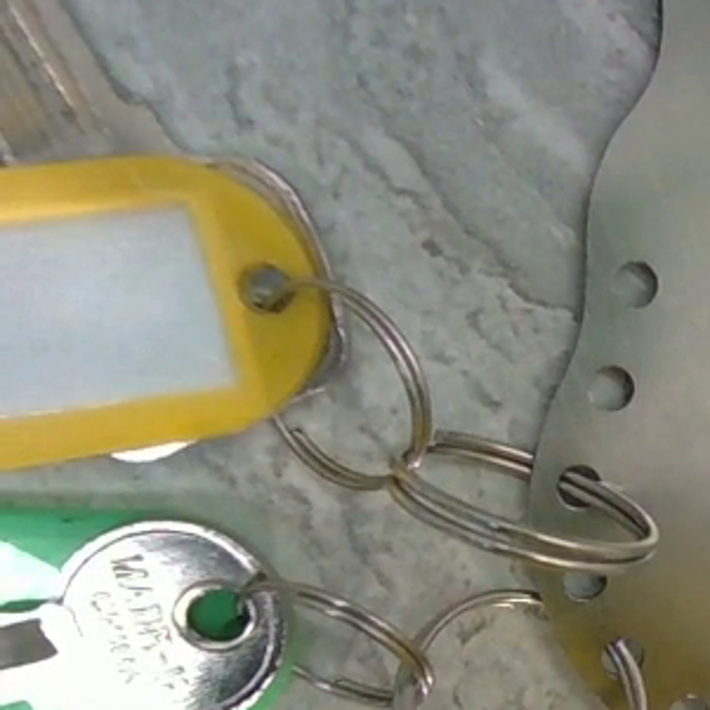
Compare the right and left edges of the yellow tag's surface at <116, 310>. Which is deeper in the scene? Left
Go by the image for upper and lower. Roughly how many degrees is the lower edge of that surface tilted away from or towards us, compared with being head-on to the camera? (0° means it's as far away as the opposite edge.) 4° away
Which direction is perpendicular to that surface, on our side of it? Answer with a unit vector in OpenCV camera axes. x=-0.13, y=0.09, z=-0.99
